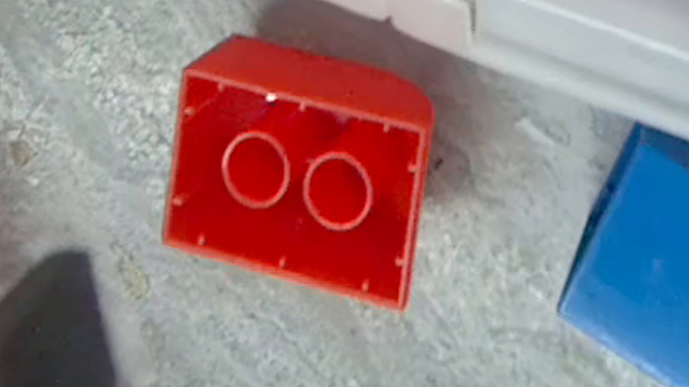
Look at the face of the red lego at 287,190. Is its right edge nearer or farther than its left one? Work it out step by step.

Normal (right, down, forward): x=-0.35, y=0.32, z=-0.88
Result: Nearer

